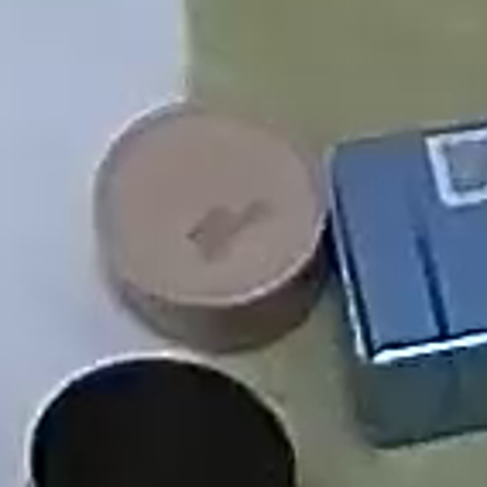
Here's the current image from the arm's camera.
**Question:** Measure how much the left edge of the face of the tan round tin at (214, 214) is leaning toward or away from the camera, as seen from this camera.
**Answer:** 5° away

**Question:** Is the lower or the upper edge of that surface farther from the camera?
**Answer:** Upper

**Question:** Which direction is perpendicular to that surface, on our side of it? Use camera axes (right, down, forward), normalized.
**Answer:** [-0.08, -0.30, -0.95]

